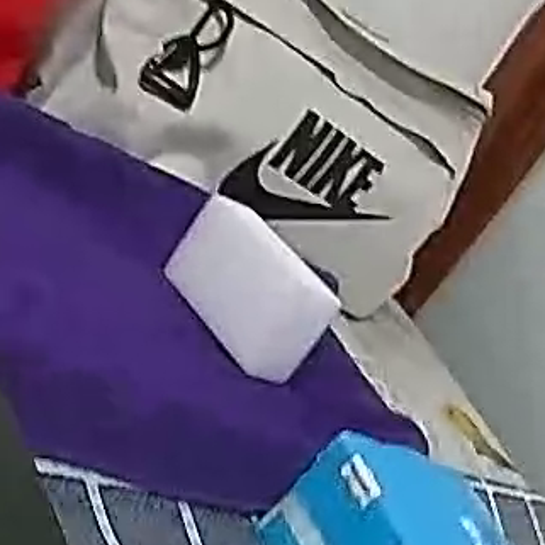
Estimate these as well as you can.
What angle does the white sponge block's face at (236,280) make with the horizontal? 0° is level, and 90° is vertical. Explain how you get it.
Normal (right, down, forward): (-0.53, -0.27, -0.80)
Up: (0.61, -0.74, -0.28)
Result: 85 degrees
